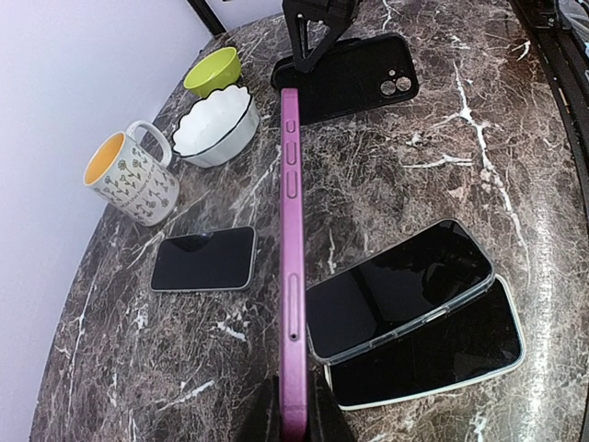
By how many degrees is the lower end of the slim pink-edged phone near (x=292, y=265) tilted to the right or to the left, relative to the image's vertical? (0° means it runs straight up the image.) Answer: right by 1 degree
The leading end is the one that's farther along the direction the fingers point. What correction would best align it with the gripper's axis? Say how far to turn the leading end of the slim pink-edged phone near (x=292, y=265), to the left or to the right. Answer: 0 degrees
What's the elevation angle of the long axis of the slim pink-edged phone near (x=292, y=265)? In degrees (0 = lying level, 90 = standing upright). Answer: 1 degree
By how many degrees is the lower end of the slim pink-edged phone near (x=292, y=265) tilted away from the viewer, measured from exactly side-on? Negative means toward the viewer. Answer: -31
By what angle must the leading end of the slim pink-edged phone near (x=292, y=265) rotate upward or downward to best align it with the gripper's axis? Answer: turn it down by 36 degrees
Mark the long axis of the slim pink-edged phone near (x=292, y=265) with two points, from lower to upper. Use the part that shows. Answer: (x=294, y=441) and (x=289, y=88)
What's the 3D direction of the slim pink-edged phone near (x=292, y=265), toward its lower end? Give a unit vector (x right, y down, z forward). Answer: (0.02, 0.87, -0.50)
